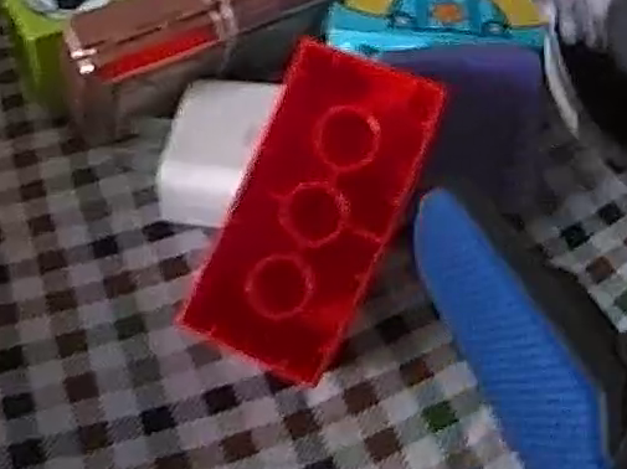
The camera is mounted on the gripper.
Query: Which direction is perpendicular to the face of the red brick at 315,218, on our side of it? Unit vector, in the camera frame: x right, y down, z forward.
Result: [-0.03, 0.09, -1.00]
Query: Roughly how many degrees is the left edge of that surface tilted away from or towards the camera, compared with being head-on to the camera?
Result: Away by 2°.
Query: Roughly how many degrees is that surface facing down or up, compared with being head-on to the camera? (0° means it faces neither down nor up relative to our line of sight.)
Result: Down by 4°.
